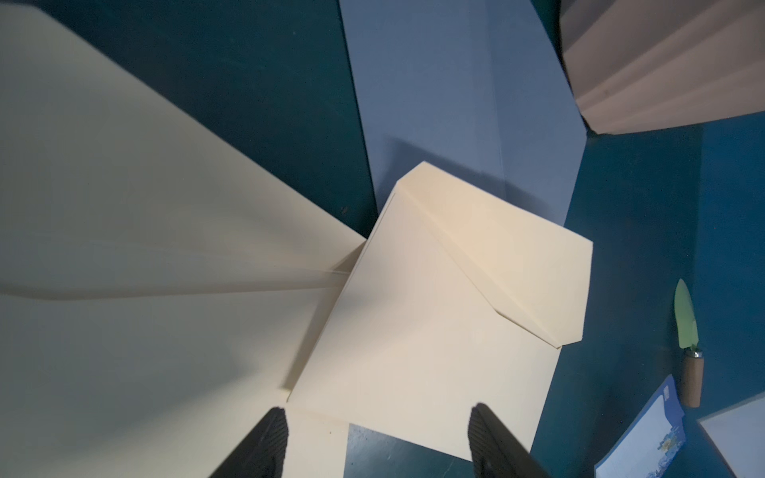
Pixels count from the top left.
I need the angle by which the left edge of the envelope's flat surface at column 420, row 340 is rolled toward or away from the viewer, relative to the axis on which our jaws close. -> 28 degrees toward
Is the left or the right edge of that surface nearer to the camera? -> left
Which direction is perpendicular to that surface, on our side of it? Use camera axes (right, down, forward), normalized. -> (0.49, 0.04, -0.87)
